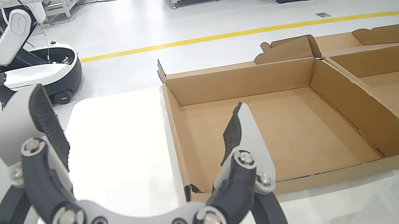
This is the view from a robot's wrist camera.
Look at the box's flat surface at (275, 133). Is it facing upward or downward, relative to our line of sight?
up
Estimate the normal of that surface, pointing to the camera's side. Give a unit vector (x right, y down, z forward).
x=0.03, y=-0.70, z=-0.71
